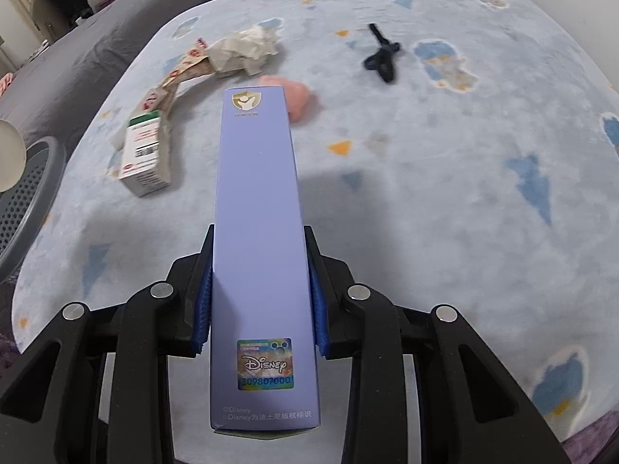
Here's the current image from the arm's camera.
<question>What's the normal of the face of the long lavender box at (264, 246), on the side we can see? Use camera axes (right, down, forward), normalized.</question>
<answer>x=0.09, y=-0.42, z=-0.90</answer>
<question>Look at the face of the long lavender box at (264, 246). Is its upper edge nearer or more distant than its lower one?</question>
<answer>more distant</answer>
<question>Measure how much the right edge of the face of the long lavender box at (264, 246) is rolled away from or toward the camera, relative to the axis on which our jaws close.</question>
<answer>toward by 3°</answer>
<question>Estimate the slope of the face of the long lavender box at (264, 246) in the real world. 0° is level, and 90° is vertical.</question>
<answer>16°</answer>
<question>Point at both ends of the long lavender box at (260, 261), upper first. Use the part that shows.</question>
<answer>(252, 86) and (269, 432)</answer>
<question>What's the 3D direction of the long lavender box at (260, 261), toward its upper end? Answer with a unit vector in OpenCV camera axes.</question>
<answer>x=-0.13, y=-0.90, z=0.41</answer>
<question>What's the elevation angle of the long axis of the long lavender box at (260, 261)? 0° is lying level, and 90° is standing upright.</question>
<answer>1°</answer>
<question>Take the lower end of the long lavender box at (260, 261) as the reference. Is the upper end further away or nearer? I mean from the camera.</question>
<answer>further away</answer>
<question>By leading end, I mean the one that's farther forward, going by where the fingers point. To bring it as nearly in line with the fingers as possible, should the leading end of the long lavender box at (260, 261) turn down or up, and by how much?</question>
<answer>turn it down by 38°</answer>
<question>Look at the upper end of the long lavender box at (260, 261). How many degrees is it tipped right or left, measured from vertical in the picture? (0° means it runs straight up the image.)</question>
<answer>left by 3°</answer>
